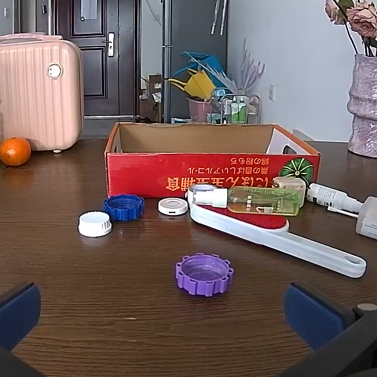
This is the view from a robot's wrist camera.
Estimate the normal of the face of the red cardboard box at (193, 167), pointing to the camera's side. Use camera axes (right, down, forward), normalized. x=0.11, y=0.42, z=-0.90
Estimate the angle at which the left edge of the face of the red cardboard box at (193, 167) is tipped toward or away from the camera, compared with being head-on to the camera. toward by 7°
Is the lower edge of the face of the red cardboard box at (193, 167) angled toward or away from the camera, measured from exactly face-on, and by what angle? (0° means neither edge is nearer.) away by 22°
